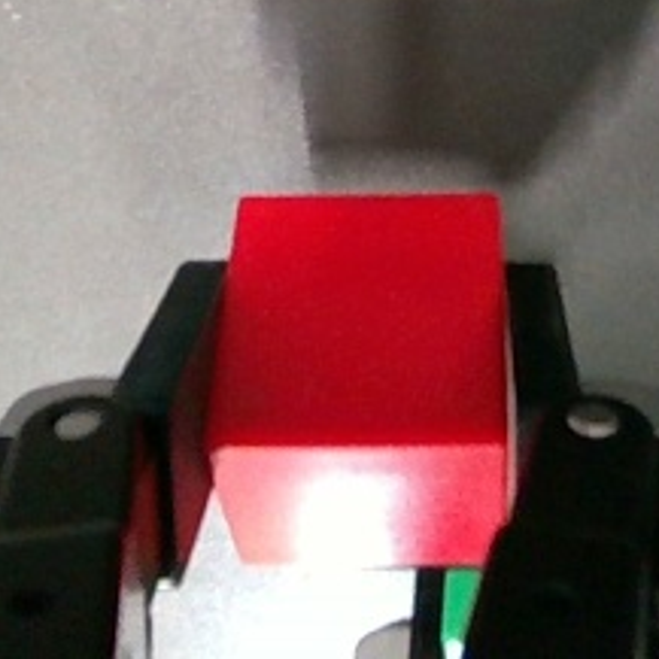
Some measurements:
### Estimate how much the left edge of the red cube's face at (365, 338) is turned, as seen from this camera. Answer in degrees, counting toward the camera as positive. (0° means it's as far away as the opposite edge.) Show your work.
Normal (right, down, forward): (-0.06, -0.48, -0.88)
Result: -2

